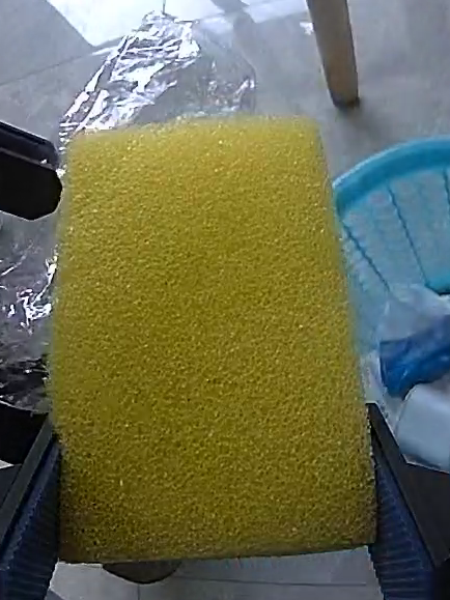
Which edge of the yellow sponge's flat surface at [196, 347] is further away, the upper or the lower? the upper edge
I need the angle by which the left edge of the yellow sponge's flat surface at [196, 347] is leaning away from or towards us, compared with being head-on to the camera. away from us by 7°
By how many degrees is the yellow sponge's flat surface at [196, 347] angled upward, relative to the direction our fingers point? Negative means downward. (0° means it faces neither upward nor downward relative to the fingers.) 39
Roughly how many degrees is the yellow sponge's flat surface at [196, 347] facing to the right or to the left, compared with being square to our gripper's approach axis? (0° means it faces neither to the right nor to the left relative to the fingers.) to the left by 6°
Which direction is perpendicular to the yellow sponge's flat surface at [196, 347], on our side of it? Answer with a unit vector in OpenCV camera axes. (-0.07, -0.35, -0.93)
